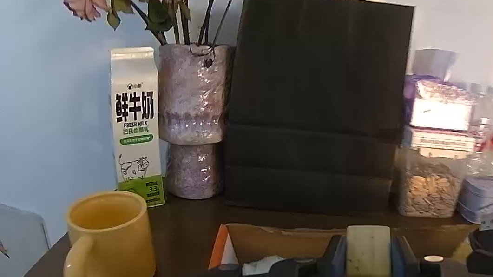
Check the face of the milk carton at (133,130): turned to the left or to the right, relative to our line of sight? to the right
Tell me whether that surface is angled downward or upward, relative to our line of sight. downward
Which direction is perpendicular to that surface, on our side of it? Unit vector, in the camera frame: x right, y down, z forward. (0.45, 0.21, -0.87)
